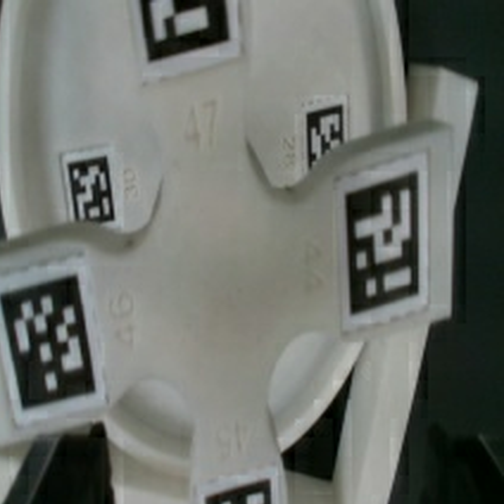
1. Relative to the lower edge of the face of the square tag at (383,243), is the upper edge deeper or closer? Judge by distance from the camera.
closer
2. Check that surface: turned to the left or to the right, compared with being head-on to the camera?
right
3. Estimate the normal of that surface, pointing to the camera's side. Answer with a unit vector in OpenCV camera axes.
[0.13, 0.29, -0.95]
